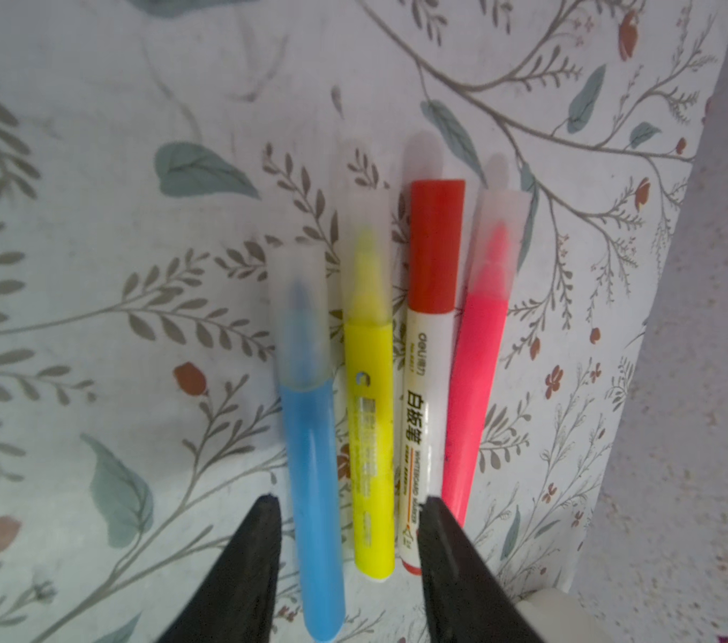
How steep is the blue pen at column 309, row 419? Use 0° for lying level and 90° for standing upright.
3 deg.
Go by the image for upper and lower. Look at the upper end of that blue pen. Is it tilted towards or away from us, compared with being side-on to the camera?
Towards.
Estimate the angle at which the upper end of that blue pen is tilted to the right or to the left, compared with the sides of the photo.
Left by 5 deg.
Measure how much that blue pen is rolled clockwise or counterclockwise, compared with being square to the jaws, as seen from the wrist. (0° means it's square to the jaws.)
CCW by 3 deg.
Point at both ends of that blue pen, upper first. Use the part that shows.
column 294, row 245 and column 328, row 641
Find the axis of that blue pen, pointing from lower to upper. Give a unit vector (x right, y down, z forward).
[-0.04, -0.96, -0.29]
